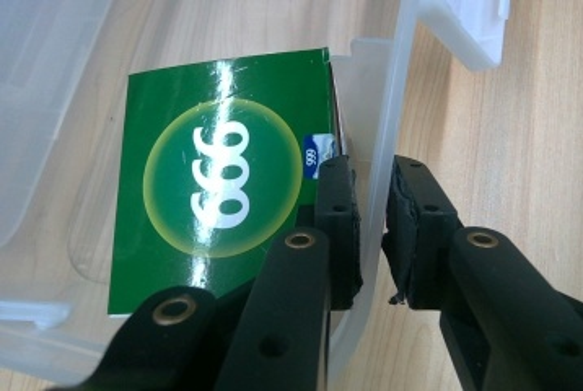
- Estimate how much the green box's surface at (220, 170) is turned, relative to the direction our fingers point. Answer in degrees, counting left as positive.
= 6
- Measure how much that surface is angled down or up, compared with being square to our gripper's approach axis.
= 29° up
